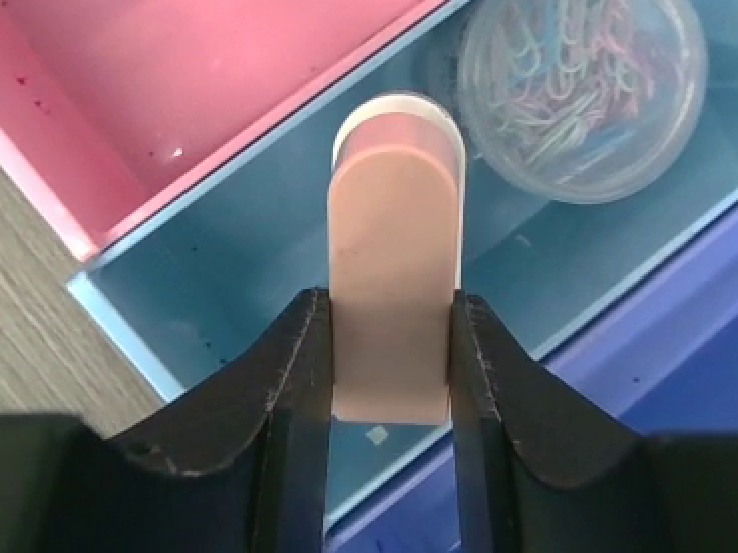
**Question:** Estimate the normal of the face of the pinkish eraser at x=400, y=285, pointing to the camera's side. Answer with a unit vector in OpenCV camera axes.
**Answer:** [-0.03, 0.49, -0.87]

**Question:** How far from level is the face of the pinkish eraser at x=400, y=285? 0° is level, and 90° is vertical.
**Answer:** 20 degrees

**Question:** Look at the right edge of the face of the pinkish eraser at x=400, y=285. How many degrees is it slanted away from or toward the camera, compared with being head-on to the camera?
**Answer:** 0 degrees

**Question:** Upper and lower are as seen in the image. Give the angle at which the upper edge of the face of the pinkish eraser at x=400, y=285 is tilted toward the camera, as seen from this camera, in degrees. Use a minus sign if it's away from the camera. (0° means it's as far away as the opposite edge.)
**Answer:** 30

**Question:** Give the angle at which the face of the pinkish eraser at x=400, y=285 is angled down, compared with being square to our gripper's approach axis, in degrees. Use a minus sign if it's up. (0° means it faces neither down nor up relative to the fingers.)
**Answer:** -25

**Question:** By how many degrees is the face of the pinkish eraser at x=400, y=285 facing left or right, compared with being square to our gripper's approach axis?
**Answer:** right by 1 degree

